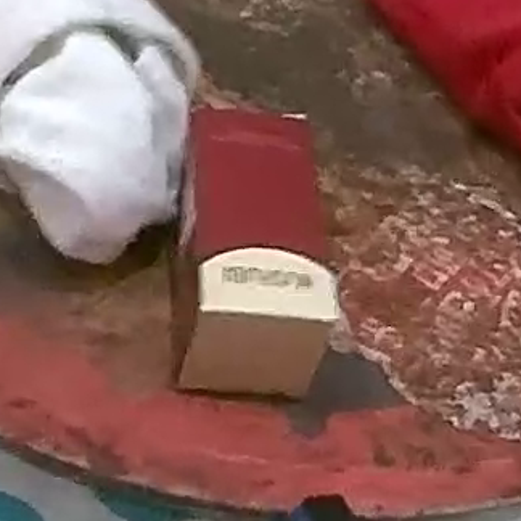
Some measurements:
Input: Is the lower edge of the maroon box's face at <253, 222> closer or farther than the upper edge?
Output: Closer
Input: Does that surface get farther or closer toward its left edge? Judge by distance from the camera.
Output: Closer
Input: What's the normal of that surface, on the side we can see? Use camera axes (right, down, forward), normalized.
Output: (0.18, -0.66, -0.73)
